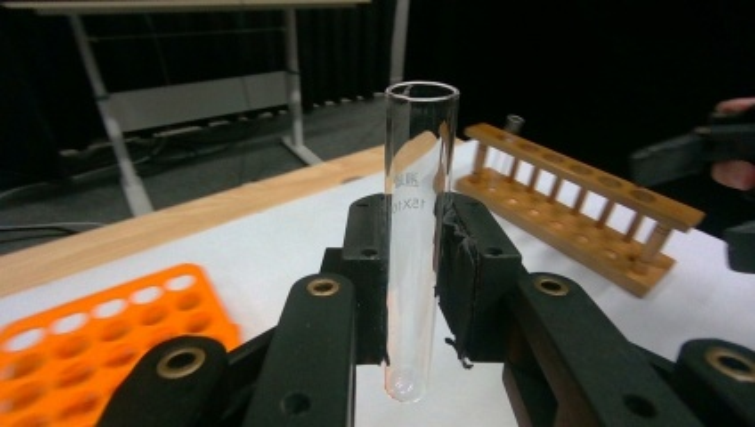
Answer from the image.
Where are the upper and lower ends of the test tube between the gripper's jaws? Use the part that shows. <424, 82> and <404, 401>
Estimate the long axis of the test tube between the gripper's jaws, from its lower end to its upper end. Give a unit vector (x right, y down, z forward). (0.01, -0.90, -0.43)
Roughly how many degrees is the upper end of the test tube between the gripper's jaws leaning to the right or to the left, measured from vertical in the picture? to the right by 4 degrees
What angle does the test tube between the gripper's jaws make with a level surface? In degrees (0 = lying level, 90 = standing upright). 82 degrees
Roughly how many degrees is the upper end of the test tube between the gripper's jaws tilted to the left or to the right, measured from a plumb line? to the left by 4 degrees
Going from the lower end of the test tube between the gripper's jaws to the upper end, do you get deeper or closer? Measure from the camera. closer
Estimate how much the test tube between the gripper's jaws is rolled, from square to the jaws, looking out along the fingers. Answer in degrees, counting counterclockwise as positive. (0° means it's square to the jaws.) -1
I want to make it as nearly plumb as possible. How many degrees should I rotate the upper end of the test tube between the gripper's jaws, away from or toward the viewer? turn it toward the viewer by 8 degrees
